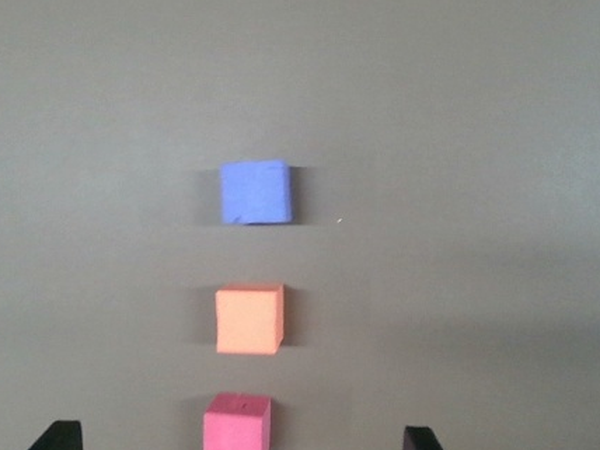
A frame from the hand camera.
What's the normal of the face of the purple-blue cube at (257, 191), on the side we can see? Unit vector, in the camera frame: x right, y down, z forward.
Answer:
x=-0.06, y=0.02, z=-1.00
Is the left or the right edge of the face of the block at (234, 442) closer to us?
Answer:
the right edge
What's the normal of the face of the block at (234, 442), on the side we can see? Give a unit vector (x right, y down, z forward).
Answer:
x=-0.10, y=0.02, z=-0.99
